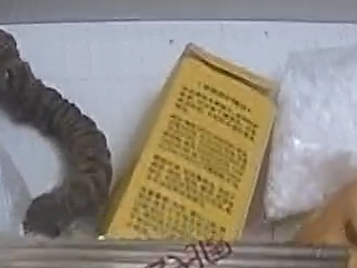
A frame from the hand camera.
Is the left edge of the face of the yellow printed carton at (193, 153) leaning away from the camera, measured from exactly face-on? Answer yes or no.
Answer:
No.
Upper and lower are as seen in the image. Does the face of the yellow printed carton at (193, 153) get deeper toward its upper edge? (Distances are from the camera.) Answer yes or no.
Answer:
Yes.
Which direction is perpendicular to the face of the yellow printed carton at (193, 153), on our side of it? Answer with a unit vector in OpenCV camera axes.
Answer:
[0.37, -0.54, -0.76]
